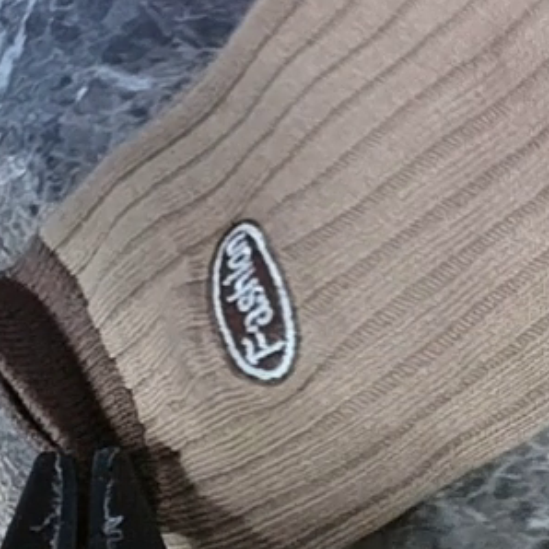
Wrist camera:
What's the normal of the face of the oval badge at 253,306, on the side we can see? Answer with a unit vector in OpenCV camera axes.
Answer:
x=-0.46, y=-0.13, z=-0.88
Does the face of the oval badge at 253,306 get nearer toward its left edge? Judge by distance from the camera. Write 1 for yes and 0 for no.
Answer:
0
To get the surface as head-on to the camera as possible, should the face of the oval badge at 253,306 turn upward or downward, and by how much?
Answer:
Turn it 6 degrees downward
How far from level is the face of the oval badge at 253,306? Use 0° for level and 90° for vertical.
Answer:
0 degrees
